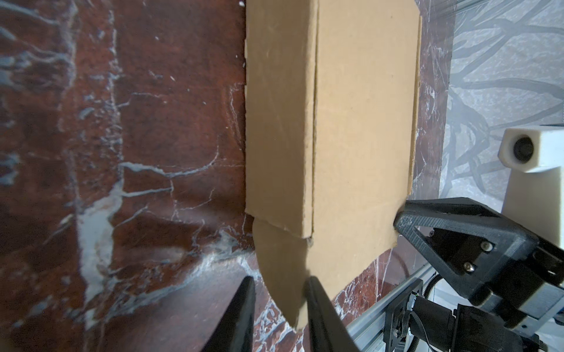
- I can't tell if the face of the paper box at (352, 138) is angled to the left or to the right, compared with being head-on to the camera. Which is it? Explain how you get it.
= Normal (right, down, forward): (0.68, 0.11, -0.72)
Result: To the right
